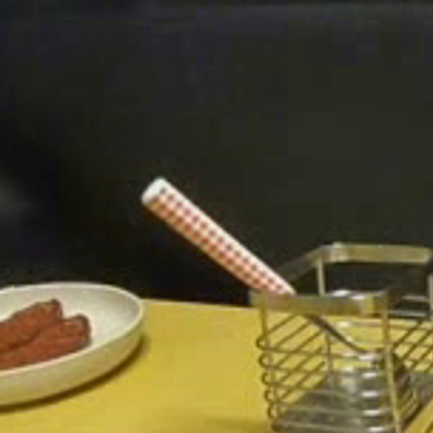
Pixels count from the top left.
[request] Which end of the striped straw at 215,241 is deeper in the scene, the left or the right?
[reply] Right
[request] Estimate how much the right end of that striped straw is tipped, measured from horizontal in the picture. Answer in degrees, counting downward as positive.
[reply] 38
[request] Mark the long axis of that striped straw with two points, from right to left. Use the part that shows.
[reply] 285,295 and 146,187
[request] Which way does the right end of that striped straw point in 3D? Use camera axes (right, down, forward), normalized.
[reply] x=0.73, y=0.64, z=0.26
